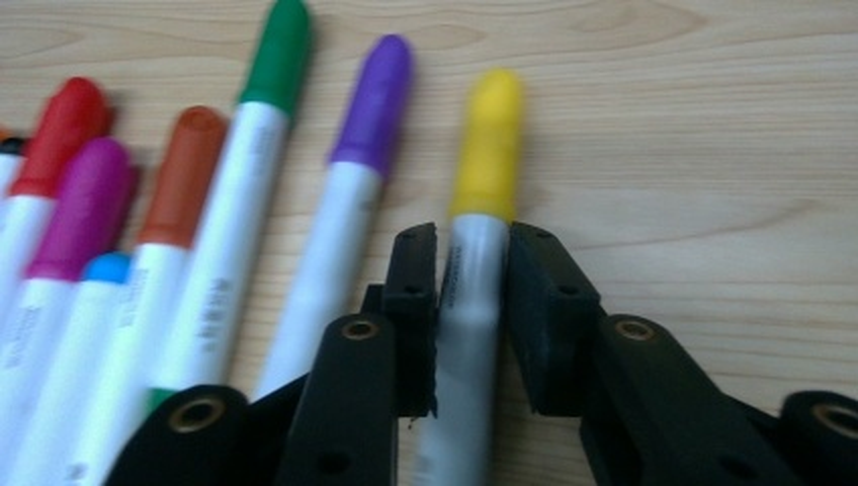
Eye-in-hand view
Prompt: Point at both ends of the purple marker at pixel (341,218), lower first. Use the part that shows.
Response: (281,401) and (402,37)

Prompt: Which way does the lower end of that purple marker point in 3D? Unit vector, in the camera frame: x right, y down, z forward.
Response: [-0.25, 0.93, -0.27]

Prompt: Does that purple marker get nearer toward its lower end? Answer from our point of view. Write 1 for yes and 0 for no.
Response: 1

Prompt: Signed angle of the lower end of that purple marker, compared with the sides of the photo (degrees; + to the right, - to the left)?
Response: -18

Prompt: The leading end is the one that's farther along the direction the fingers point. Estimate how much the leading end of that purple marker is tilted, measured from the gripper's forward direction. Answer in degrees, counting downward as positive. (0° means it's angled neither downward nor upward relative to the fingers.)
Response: -56

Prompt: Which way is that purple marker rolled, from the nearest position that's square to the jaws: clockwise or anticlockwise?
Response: clockwise

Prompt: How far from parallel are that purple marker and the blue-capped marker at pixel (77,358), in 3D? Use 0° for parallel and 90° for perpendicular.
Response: 14°

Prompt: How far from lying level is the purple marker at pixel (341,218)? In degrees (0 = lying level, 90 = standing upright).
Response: 2°

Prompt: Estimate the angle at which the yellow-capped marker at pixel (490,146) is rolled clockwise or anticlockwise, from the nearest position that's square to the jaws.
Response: 12° clockwise

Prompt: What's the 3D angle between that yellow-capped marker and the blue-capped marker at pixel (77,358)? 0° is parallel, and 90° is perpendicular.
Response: 8°

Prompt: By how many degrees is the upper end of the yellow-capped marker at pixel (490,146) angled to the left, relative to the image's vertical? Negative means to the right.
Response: -8

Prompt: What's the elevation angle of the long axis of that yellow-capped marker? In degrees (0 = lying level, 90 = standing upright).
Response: 0°

